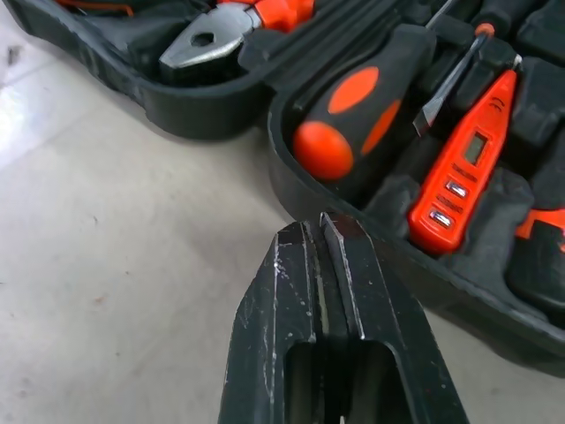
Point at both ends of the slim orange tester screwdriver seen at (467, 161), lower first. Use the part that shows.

(423, 249) and (519, 56)

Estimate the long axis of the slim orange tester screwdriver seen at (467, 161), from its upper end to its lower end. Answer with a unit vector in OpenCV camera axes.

(-0.56, 0.69, -0.47)

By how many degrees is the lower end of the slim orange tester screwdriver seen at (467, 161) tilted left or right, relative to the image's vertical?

26° left.

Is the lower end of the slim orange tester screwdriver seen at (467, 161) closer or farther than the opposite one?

Closer.

